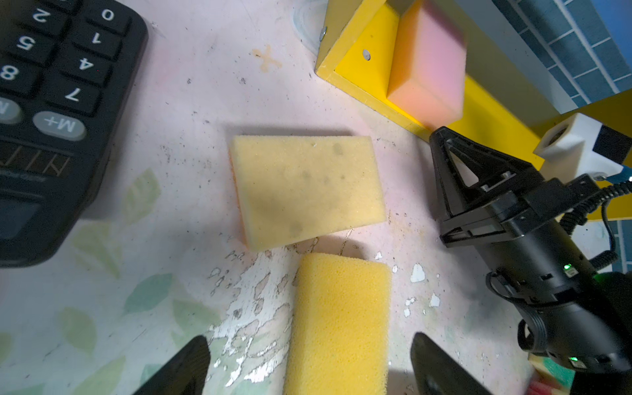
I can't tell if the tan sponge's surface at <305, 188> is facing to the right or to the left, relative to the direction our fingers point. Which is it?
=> to the right
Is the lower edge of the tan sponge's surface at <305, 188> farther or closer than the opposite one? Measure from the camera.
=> closer
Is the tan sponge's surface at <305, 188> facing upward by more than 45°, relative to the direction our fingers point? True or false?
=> false
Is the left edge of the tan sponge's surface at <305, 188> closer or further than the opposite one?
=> closer
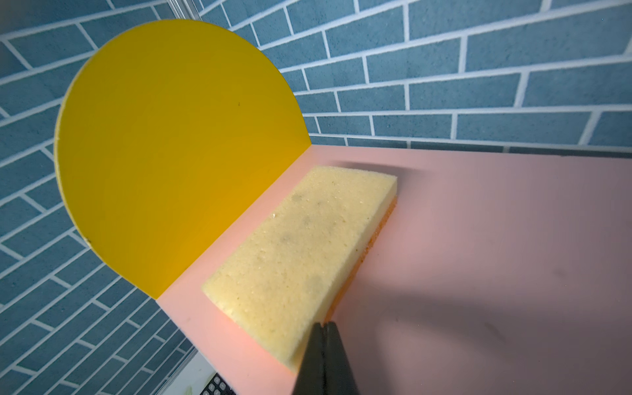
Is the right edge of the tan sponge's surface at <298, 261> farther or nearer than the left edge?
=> nearer
